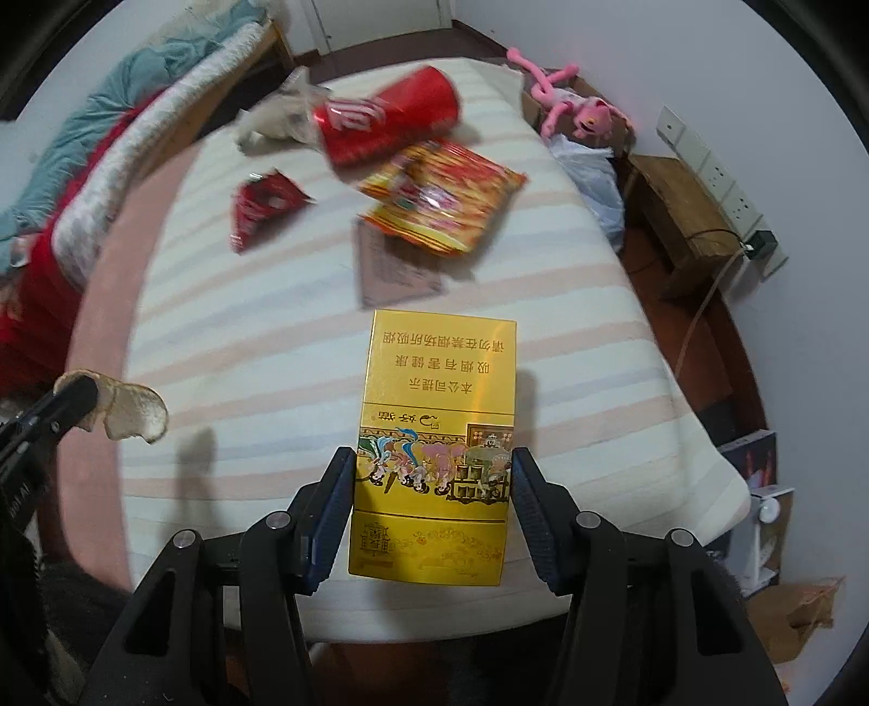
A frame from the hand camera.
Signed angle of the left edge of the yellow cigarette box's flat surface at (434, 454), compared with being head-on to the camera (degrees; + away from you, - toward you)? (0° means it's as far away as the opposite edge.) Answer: 0
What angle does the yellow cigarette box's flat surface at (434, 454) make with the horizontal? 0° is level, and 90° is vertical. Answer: 9 deg
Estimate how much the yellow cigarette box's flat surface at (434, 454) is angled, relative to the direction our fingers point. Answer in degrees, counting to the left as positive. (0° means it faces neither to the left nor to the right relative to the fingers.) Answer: 1
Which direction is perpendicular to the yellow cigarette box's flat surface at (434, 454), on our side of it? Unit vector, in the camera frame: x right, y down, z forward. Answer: x=-0.01, y=-0.24, z=-0.97
